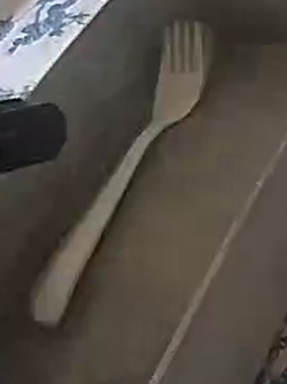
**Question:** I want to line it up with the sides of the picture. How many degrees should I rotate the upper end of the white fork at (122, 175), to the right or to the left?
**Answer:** Turn it to the left by 32 deg.

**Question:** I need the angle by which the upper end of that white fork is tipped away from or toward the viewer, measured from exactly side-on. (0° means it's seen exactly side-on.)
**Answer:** Away from the viewer by 26 deg.

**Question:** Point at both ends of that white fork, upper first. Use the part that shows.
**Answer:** (216, 32) and (35, 322)

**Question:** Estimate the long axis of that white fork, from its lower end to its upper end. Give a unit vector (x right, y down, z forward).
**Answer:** x=0.48, y=-0.78, z=0.41

